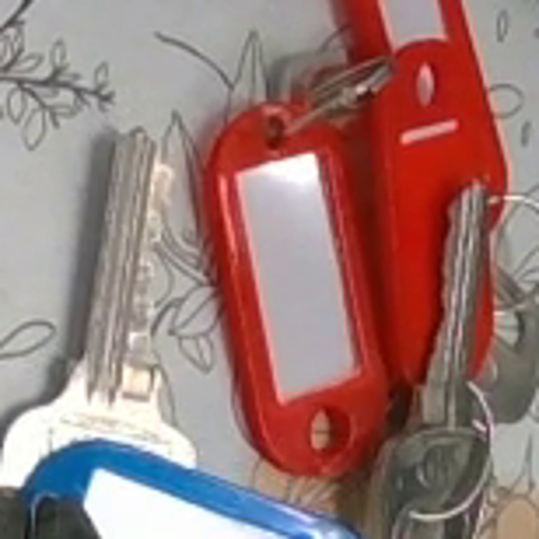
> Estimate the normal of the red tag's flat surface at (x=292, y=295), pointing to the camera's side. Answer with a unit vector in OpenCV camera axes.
x=0.60, y=-0.04, z=-0.80
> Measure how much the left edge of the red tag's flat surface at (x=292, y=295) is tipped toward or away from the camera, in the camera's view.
38 deg toward the camera
